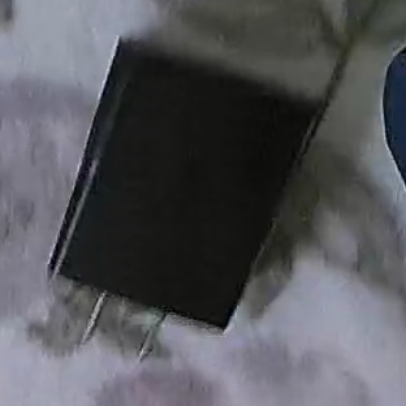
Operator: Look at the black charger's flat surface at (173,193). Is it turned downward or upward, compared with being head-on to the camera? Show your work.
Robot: Normal (right, down, forward): (0.04, 0.25, -0.97)
Result: Downward
